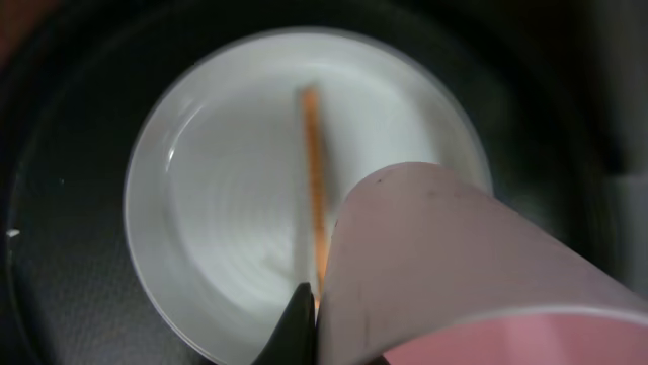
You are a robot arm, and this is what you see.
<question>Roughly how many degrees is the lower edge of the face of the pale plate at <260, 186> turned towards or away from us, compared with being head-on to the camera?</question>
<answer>Away by 10 deg.</answer>
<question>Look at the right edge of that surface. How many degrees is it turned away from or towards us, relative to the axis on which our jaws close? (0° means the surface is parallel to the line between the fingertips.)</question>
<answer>0 deg.</answer>
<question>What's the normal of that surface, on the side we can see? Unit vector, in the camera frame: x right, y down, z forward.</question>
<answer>x=-0.01, y=0.17, z=-0.99</answer>
